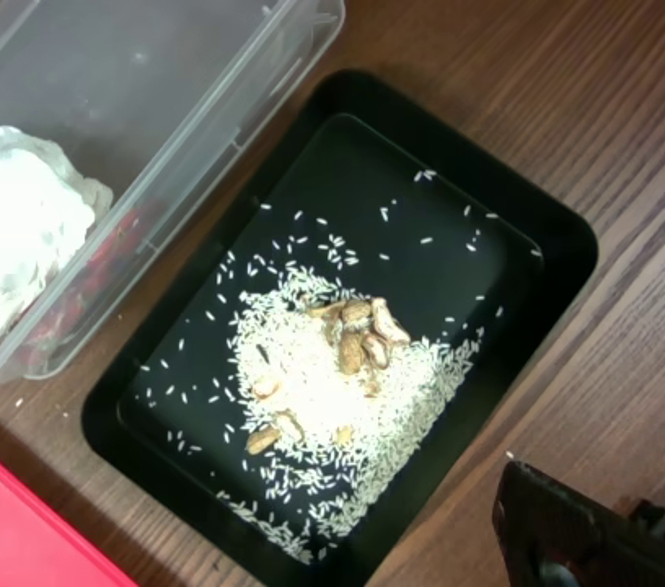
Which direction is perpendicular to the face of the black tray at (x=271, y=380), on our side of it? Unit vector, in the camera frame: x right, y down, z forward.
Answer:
(0.10, -0.06, -0.99)
